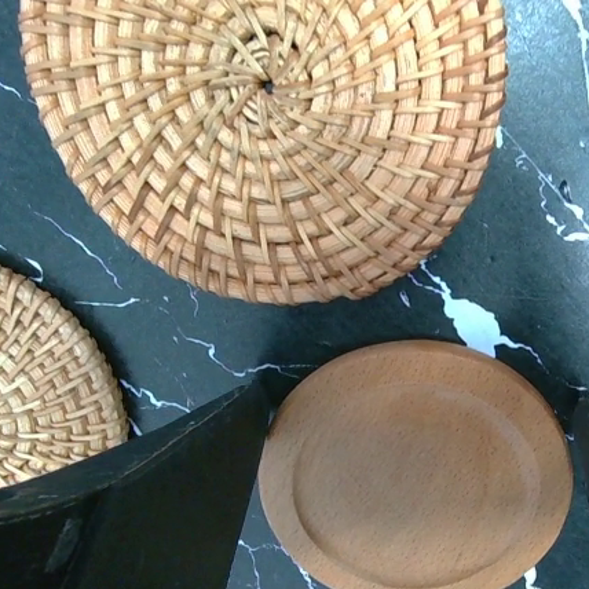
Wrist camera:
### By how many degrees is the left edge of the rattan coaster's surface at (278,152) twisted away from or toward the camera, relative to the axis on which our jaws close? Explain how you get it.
Normal (right, down, forward): (-0.23, 0.27, -0.93)
Line between the fingertips: (0.97, -0.01, -0.24)
Result: 0 degrees

